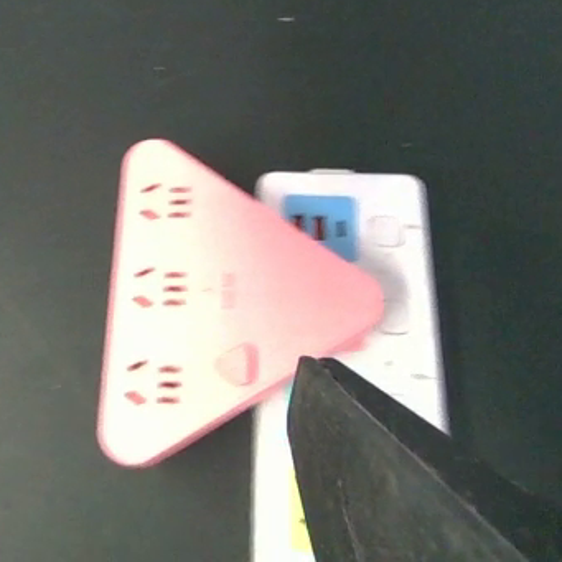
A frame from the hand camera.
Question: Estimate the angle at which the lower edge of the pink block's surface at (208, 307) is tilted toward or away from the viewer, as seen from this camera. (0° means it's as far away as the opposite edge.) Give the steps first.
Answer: Normal (right, down, forward): (0.08, -0.24, -0.97)
Result: 12 degrees toward.

